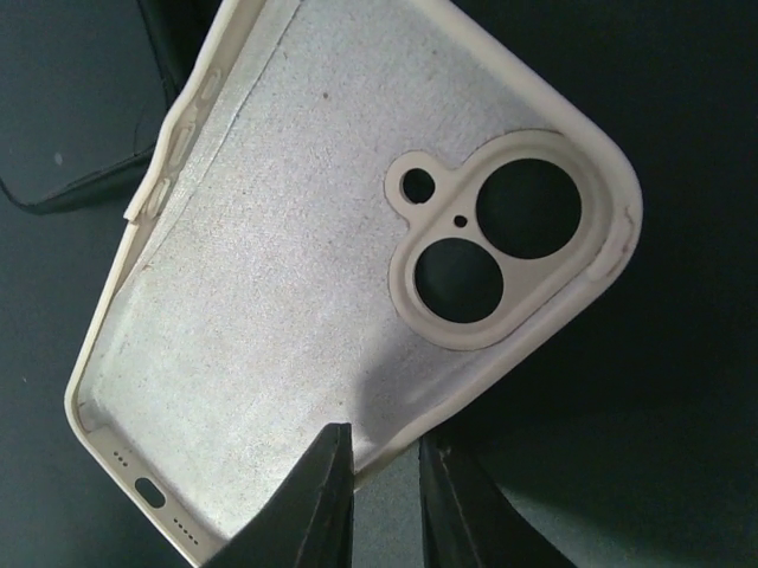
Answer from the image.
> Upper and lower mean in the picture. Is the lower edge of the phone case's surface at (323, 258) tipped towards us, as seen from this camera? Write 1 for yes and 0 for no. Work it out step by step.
Normal (right, down, forward): [-0.38, 0.25, -0.89]
Result: 0
